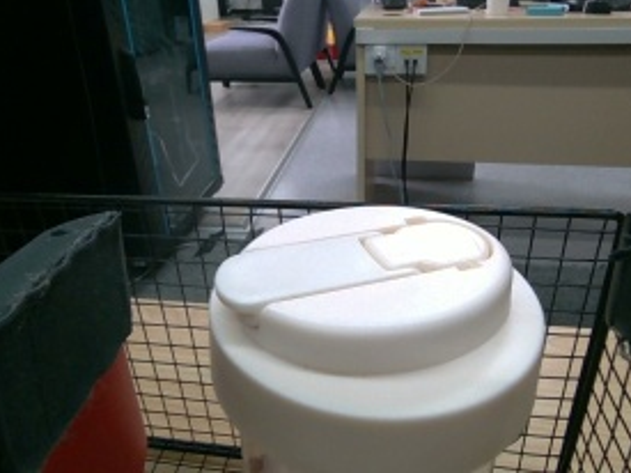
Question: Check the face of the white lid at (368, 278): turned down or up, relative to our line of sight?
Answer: Up.

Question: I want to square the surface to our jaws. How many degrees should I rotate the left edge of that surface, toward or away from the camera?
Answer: Turn it 2 deg toward the camera.

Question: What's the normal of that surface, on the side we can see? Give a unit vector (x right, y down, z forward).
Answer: [-0.04, -0.87, -0.49]

